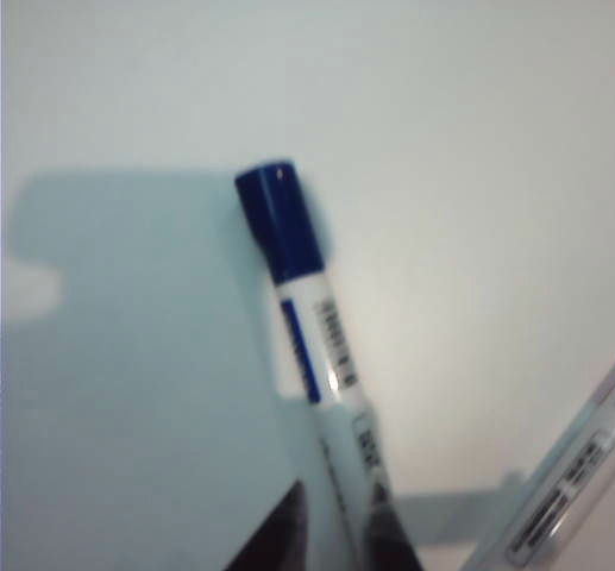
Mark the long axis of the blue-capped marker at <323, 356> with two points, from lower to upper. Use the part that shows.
<384, 562> and <265, 164>

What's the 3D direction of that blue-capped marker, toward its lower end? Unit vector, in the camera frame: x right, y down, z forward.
x=0.28, y=0.96, z=-0.02

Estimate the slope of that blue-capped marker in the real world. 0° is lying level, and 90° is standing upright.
0 degrees.

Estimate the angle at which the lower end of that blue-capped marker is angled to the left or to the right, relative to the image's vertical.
17 degrees to the right.

